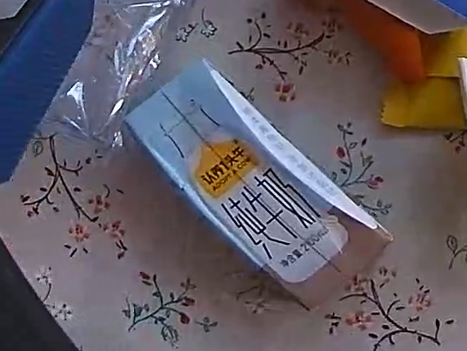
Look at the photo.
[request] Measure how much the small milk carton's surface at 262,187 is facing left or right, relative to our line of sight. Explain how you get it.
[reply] Normal (right, down, forward): x=-0.20, y=-0.03, z=-0.98
Result: 9° left.
